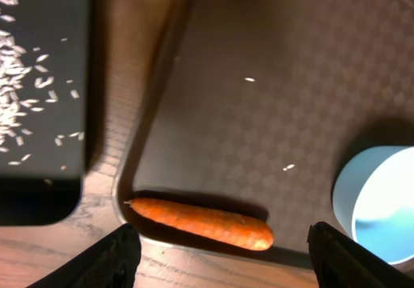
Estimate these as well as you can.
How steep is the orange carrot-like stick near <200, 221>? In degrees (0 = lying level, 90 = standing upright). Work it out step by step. Ends: right <273, 239>; left <128, 203>
Axis, left to right (right, down, forward): (0.95, 0.29, 0.13)
Up: (0.20, 0.23, -0.95)
Result: 8 degrees
